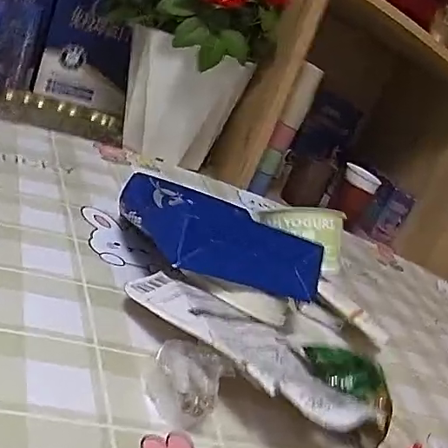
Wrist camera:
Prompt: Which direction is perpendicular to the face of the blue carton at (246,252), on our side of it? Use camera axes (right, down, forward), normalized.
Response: [0.43, 0.06, -0.90]

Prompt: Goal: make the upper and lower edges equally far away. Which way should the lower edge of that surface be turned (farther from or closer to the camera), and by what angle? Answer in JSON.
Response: {"turn": "closer", "degrees": 7}

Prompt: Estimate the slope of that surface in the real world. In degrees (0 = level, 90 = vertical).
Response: 65 degrees

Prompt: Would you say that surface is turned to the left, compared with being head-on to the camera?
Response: Nope

